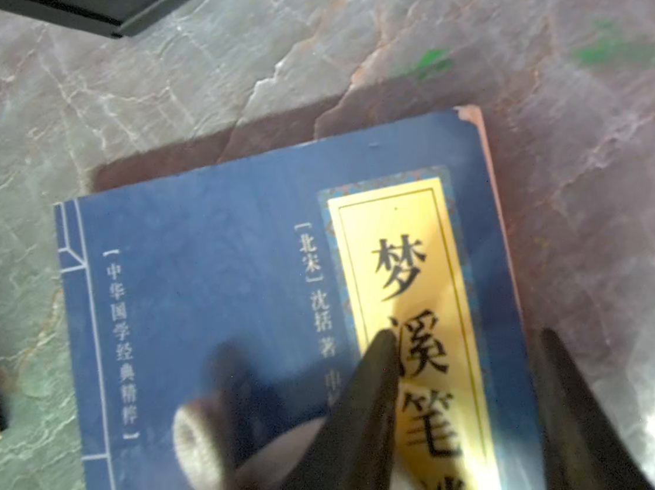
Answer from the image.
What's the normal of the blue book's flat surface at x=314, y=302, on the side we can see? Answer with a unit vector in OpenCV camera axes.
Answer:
x=-0.55, y=0.19, z=-0.81
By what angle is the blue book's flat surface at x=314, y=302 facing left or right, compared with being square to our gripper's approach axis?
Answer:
16 degrees left
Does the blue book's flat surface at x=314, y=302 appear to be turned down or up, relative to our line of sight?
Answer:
Down
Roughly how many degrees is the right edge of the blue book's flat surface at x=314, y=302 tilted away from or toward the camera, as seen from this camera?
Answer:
36 degrees toward
